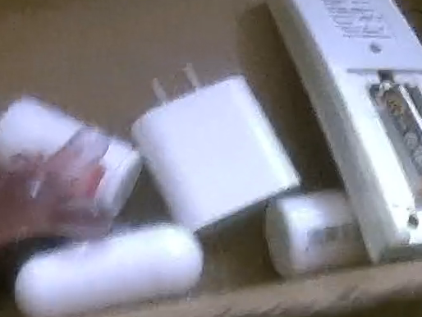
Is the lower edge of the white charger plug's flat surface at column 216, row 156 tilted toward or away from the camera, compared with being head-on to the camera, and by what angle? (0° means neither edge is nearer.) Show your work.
Normal (right, down, forward): (0.04, -0.39, -0.92)
Result: 23 degrees toward the camera
